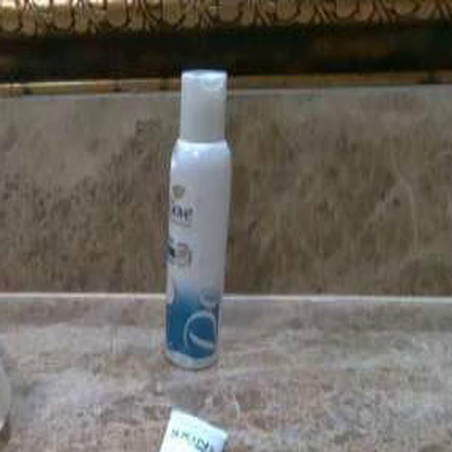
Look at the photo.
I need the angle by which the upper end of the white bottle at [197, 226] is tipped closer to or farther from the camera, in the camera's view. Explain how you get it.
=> Ends: upper [203, 71]; lower [191, 367]
Axis, lower to upper (right, down, forward): (0.05, -0.98, -0.18)
Result: 11° closer
